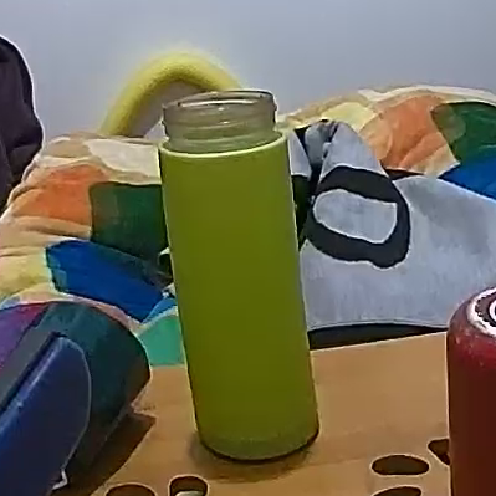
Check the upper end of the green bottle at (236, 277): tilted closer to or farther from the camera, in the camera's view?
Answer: Closer to the camera.
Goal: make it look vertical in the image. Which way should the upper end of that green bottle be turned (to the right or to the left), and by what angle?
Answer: Turn it to the right by 8°.
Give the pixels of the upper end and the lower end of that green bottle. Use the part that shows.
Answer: (215, 91) and (265, 462)
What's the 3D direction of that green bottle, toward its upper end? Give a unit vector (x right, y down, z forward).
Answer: (-0.11, -0.94, -0.34)
